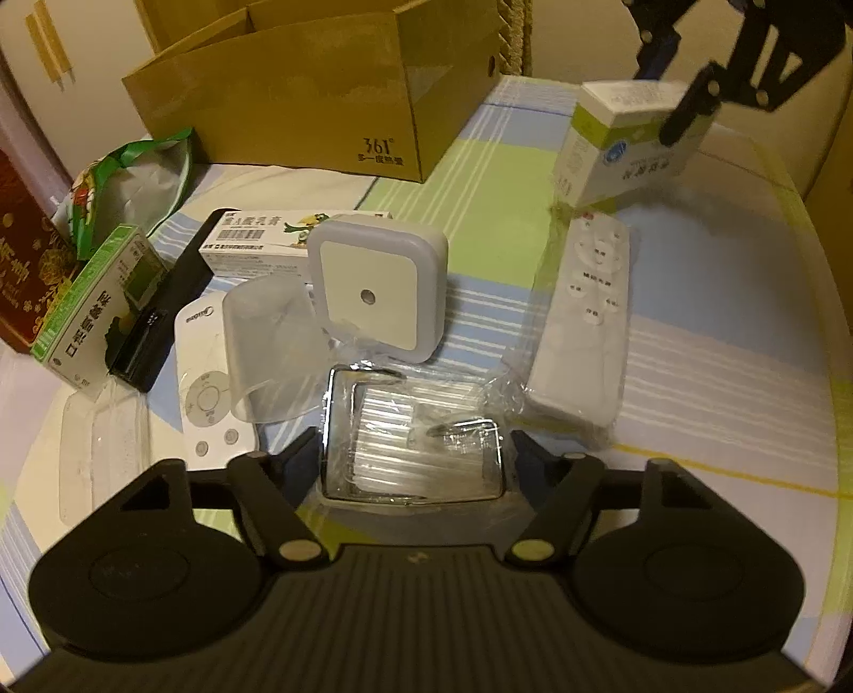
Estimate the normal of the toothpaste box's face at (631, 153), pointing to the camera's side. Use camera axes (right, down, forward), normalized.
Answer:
[0.43, 0.81, -0.40]
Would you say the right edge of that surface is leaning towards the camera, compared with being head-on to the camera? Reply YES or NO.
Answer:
NO
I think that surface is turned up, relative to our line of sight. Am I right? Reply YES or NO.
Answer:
NO
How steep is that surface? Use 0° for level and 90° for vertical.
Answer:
83°
